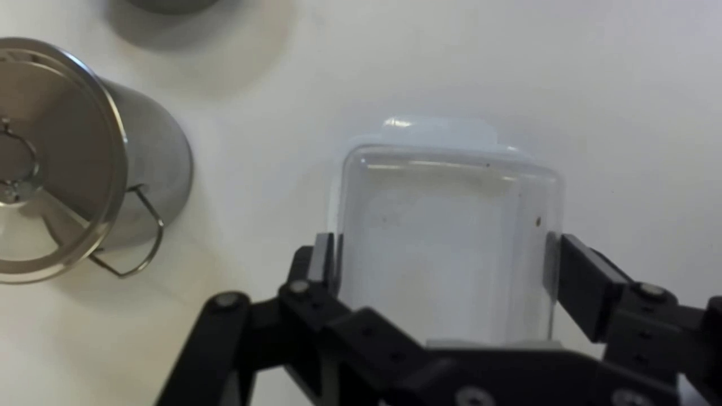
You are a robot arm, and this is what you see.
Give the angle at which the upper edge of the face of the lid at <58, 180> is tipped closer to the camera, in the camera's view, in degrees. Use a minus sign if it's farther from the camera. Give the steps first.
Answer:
Normal (right, down, forward): [-0.05, 0.00, -1.00]
Result: -3
